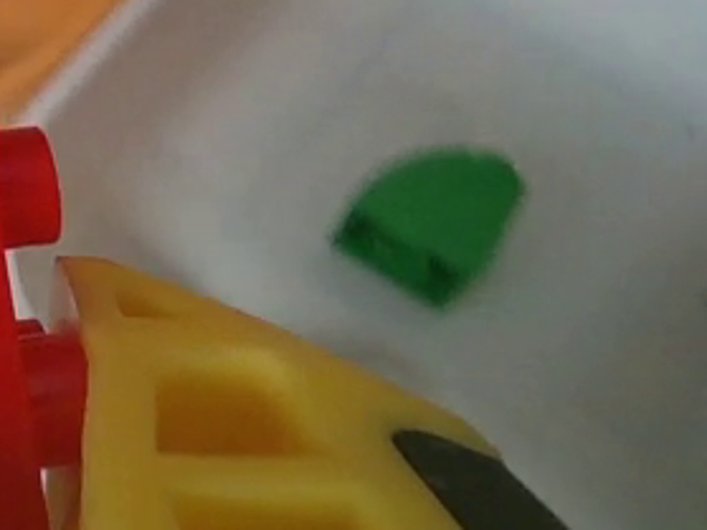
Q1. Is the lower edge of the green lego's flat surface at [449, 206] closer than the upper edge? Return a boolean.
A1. True

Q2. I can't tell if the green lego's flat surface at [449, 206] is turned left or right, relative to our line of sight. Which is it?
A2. Right.

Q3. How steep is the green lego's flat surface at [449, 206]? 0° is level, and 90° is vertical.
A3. 1 degree.

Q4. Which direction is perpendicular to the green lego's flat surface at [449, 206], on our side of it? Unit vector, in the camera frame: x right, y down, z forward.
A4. [0.21, -0.32, -0.92]

